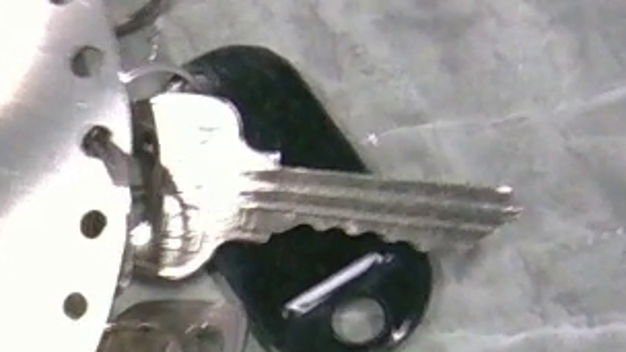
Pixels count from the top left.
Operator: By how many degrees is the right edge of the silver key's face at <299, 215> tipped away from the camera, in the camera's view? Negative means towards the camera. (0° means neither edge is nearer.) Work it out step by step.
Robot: Normal (right, down, forward): (-0.06, -0.03, -1.00)
Result: -4
